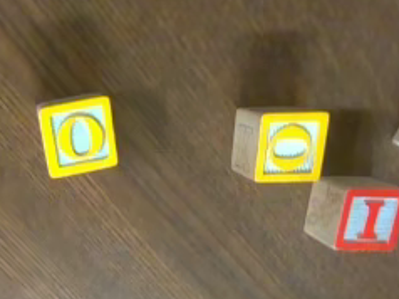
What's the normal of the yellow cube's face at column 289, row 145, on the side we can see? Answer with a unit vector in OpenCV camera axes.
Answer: (0.27, 0.18, -0.95)
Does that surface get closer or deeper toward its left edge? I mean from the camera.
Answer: Closer
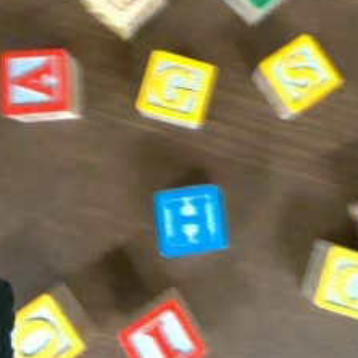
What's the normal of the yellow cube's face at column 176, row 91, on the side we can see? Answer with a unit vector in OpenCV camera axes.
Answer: (-0.03, -0.03, -1.00)
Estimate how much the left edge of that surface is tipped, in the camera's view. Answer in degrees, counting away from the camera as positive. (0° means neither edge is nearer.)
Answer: 2
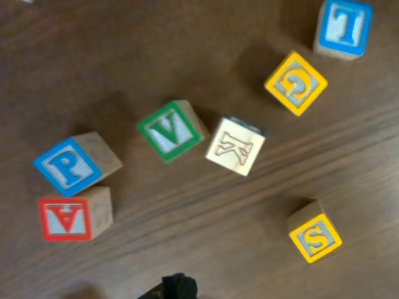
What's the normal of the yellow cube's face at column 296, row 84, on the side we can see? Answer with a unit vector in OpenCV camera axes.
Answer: (-0.19, 0.18, -0.97)
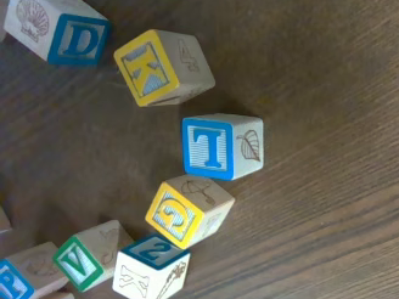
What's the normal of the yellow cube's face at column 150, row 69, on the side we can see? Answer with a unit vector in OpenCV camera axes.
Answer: (-0.60, 0.15, -0.79)
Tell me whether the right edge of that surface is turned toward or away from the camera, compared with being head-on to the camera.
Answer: Toward
